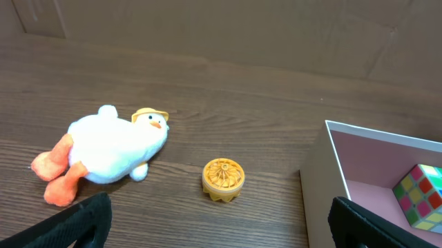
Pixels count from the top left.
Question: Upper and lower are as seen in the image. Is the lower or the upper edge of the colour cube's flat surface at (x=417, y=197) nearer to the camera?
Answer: Lower.

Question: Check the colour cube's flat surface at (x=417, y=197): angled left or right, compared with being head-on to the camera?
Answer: Left.

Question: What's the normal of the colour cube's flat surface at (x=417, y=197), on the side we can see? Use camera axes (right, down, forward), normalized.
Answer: [-0.98, -0.17, 0.07]

